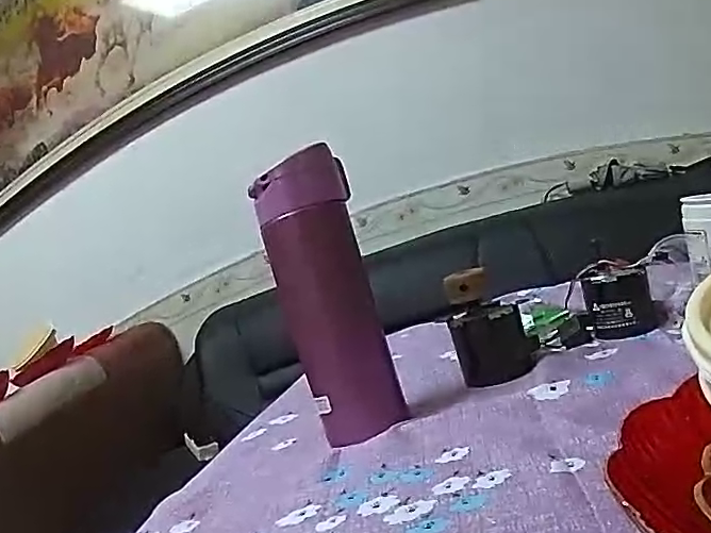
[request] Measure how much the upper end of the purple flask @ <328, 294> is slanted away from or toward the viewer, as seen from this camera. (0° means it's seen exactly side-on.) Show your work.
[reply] Ends: upper <286, 153>; lower <373, 436>
Axis, lower to upper (right, down, forward): (-0.30, -0.95, 0.09)
Result: Away by 4°
